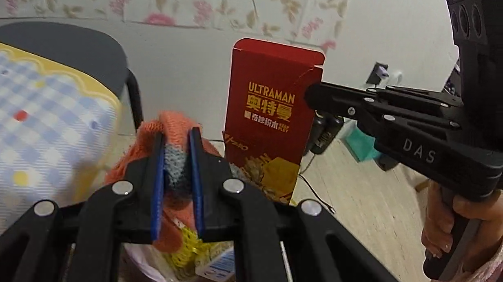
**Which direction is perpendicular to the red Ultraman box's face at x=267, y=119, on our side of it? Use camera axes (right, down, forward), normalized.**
[-0.51, 0.38, -0.77]

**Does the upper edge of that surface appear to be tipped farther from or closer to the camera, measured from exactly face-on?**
closer to the camera

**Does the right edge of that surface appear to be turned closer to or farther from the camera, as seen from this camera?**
closer to the camera

